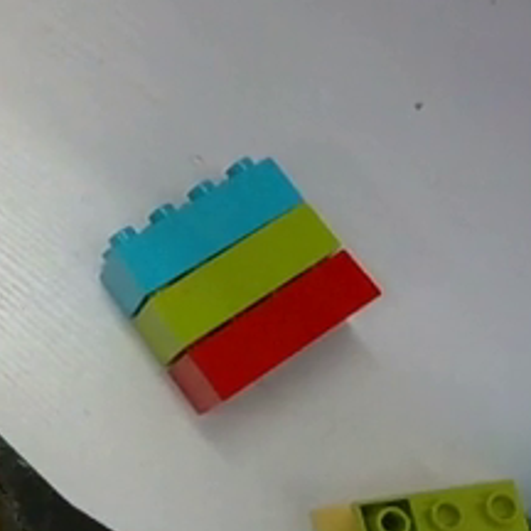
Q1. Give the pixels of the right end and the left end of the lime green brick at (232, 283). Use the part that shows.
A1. (324, 223) and (145, 340)

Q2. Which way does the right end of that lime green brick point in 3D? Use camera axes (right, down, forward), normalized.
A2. [0.75, -0.52, 0.40]

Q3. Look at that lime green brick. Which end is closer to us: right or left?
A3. The left end.

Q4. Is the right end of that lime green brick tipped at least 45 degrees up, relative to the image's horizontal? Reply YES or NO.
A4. NO

